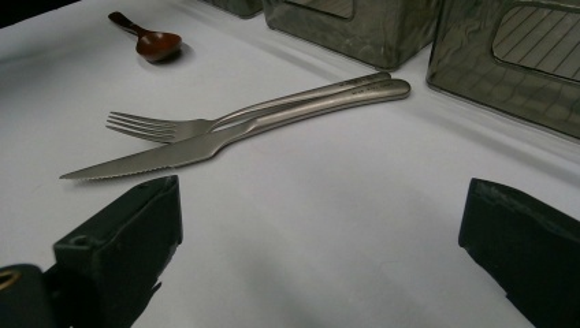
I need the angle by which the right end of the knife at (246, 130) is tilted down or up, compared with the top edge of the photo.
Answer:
18° up
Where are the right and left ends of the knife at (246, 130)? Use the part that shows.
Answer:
(408, 79) and (65, 188)
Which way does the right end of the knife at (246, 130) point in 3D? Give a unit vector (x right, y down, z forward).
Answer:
x=0.94, y=-0.32, z=0.09
